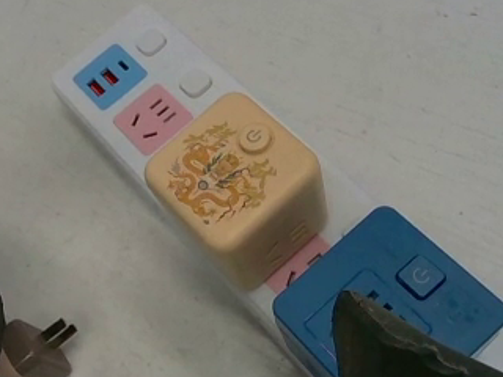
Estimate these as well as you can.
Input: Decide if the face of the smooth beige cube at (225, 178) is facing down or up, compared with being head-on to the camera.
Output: up
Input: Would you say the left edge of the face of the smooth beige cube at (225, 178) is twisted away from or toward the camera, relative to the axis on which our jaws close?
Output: away
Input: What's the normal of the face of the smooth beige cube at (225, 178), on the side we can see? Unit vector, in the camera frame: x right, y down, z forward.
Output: [-0.17, -0.43, -0.89]
